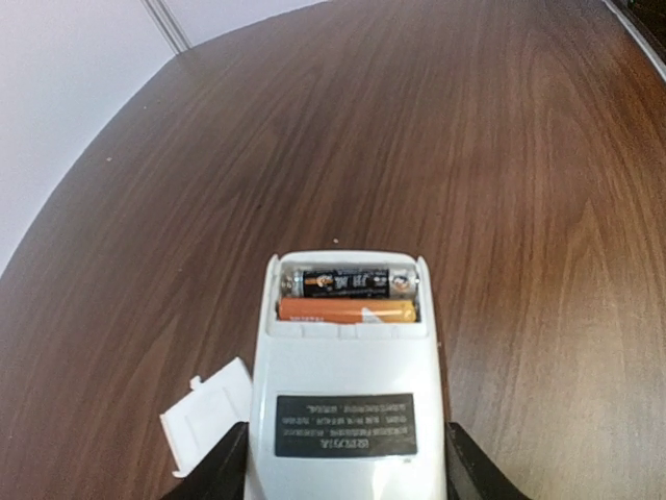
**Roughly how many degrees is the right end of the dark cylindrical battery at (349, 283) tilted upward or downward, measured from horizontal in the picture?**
0°

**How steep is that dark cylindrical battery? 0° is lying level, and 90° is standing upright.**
17°

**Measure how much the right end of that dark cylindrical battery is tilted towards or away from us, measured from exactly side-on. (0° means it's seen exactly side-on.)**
0°

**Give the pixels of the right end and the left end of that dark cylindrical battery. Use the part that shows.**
(417, 282) and (281, 283)

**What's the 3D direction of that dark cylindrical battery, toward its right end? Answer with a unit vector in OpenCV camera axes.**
x=1.00, y=-0.01, z=-0.05

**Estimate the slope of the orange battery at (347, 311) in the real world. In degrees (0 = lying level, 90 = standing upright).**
18°

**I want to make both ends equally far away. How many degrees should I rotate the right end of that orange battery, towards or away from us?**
Turn it 1° away from us

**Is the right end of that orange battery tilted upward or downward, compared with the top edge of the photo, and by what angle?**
2° down

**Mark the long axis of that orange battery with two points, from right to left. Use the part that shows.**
(415, 313) and (279, 308)

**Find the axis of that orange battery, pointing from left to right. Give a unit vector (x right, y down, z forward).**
x=1.00, y=0.03, z=-0.06

